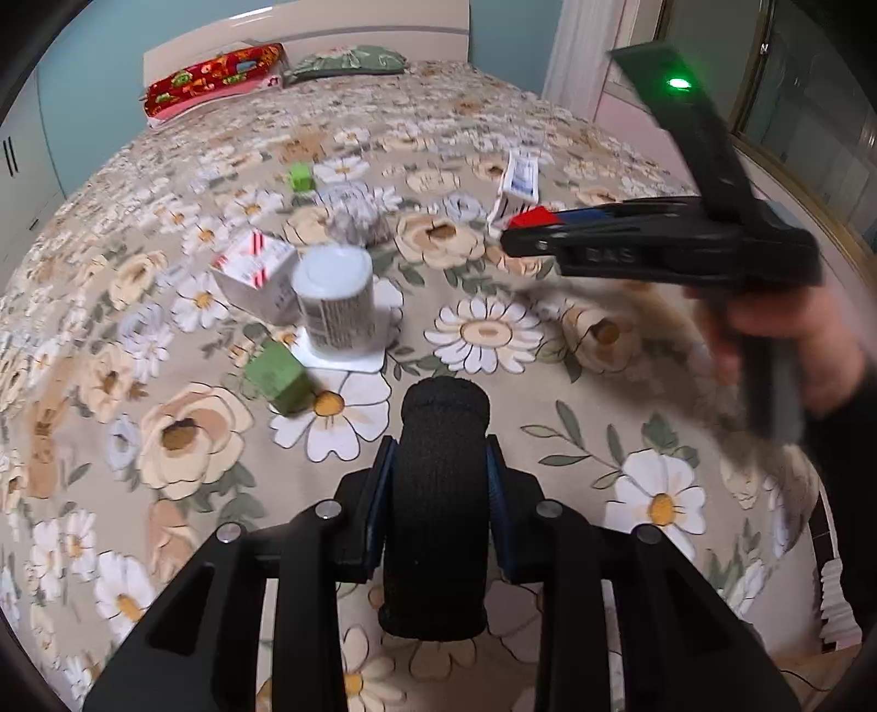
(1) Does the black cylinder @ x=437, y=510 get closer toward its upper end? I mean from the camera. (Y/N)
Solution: N
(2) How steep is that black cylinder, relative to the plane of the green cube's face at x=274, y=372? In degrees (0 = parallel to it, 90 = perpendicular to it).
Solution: 10°.
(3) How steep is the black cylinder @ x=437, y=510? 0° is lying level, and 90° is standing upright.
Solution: 0°.
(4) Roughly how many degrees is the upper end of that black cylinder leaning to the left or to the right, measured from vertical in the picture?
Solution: 2° to the right.
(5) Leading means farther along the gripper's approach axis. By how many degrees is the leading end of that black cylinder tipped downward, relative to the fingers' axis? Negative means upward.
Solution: -40
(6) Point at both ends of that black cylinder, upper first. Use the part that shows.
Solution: x=442, y=376 and x=432, y=640
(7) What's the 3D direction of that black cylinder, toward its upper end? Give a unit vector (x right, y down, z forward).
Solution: x=0.04, y=-0.81, z=0.59
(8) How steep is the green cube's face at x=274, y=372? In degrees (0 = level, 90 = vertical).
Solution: 11°.
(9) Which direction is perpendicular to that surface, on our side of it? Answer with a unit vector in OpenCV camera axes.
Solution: x=0.14, y=-0.43, z=-0.89
